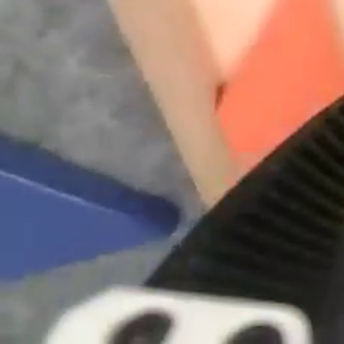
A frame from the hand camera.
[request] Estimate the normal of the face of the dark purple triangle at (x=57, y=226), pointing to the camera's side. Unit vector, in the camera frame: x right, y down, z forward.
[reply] (-0.08, 0.59, -0.80)
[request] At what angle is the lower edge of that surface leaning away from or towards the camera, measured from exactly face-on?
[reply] away from the camera by 40°
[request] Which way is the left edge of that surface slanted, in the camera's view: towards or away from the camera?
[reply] away from the camera
